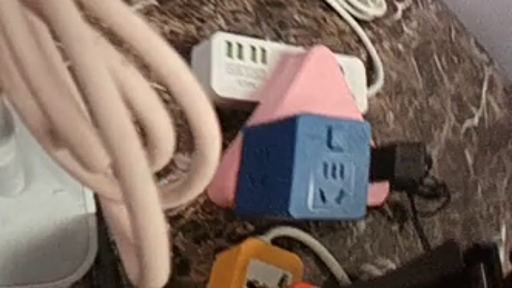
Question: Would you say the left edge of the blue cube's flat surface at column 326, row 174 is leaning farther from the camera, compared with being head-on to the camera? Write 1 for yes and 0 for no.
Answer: 0

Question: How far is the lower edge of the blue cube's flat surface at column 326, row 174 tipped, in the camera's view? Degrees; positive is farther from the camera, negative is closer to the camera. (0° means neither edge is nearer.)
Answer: -4

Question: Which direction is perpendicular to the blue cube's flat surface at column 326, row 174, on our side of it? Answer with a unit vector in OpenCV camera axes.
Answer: [0.53, -0.09, -0.84]

